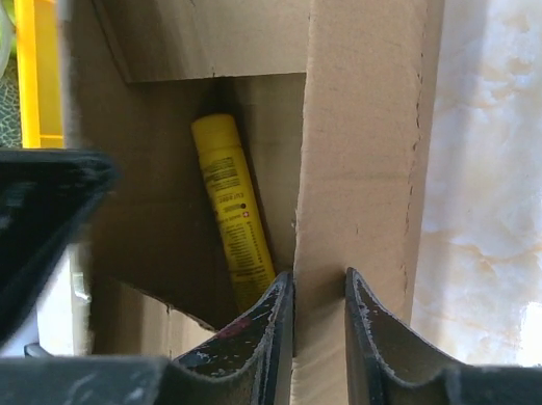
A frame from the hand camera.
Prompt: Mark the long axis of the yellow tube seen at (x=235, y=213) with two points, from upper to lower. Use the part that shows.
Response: (x=211, y=115) and (x=259, y=307)

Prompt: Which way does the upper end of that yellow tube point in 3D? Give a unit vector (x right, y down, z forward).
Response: [-0.23, -0.97, -0.01]

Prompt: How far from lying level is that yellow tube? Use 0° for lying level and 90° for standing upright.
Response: 6 degrees

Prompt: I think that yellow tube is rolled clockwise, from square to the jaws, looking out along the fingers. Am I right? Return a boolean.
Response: false

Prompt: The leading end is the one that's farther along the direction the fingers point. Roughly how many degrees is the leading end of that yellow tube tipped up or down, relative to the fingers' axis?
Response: up by 46 degrees

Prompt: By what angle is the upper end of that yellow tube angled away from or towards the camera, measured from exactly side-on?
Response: towards the camera by 1 degree

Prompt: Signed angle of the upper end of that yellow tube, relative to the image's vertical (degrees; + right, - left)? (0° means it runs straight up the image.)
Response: -14

